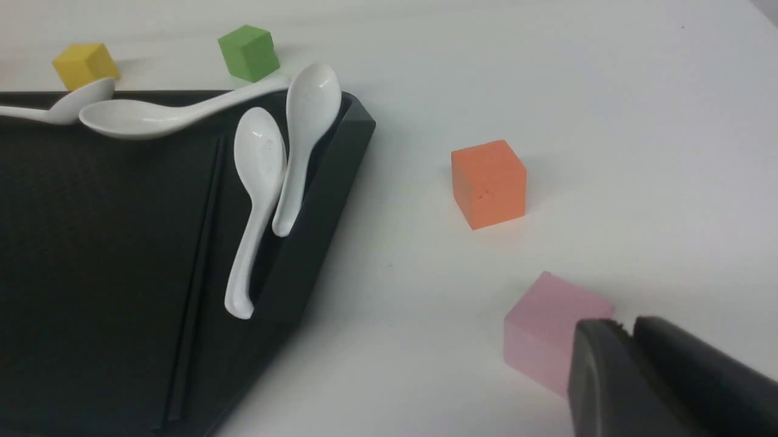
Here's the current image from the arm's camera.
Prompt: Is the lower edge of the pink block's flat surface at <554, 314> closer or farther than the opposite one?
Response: Closer

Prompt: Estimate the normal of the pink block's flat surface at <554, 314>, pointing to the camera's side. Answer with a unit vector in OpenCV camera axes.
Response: [-0.15, -0.76, -0.64]

